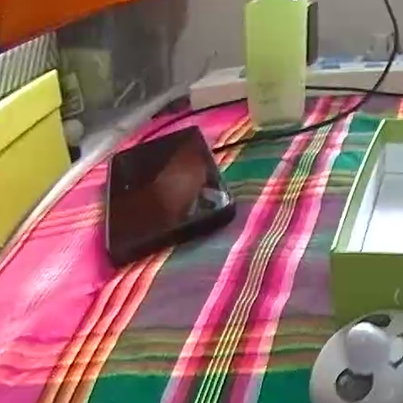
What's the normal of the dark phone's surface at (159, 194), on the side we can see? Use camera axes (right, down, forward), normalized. [-0.23, -0.87, -0.45]
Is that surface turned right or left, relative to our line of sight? Left.
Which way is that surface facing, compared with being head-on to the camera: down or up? Up.
